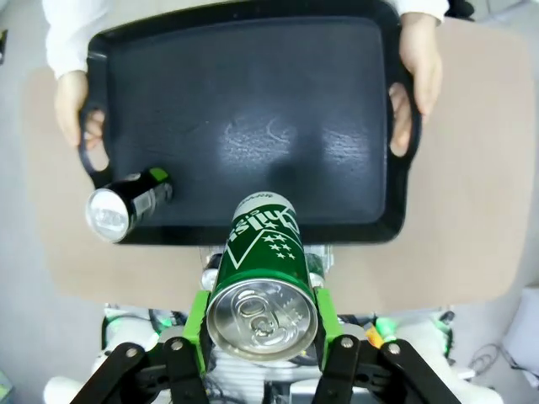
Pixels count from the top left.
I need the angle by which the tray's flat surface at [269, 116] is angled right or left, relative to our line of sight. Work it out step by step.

Normal (right, down, forward): x=-0.10, y=0.25, z=-0.96
Result: left by 6 degrees

